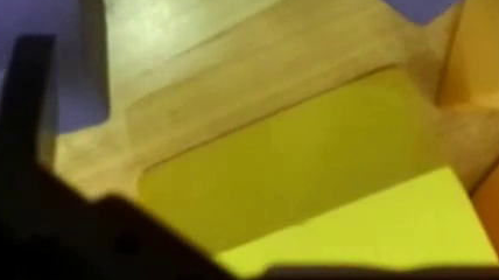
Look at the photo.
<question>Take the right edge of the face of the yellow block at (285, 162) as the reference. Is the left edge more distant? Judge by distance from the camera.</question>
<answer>Yes</answer>
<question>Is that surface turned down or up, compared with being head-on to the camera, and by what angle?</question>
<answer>Up by 38 degrees</answer>
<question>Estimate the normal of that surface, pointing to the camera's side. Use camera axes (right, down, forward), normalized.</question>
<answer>[-0.39, -0.60, -0.70]</answer>
